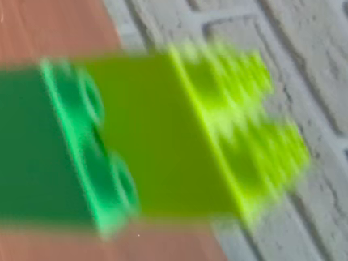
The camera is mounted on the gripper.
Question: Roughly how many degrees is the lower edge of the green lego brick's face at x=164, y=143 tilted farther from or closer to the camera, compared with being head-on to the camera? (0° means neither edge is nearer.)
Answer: 3 degrees farther.

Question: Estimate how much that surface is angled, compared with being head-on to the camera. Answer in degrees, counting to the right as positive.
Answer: -14

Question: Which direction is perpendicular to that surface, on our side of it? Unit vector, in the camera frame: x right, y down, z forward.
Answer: x=-0.23, y=0.04, z=-0.97

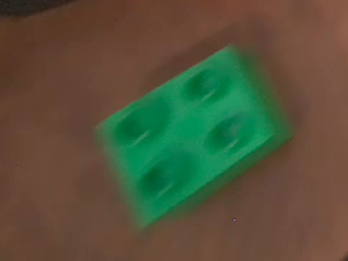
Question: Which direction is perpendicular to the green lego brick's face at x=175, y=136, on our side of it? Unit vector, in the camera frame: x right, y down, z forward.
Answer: x=-0.42, y=0.00, z=-0.91

